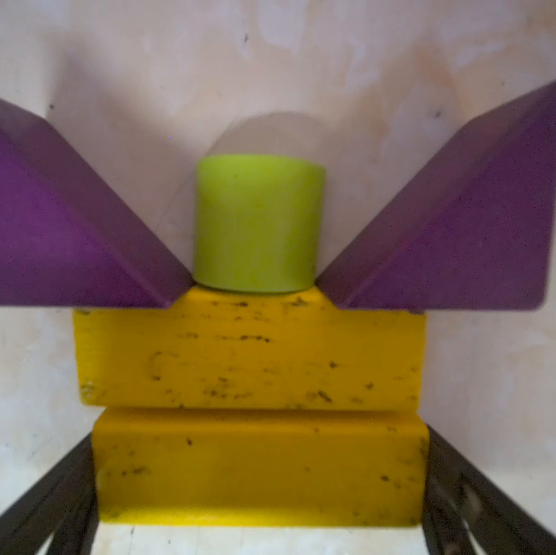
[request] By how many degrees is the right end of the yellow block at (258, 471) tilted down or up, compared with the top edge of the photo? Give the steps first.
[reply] Ends: right (438, 477); left (85, 465)
Result: 2° down.
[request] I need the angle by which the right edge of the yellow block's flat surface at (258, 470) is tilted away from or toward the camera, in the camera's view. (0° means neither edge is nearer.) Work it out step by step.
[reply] Normal (right, down, forward): (0.09, 0.15, -0.99)
Result: 2° away from the camera.
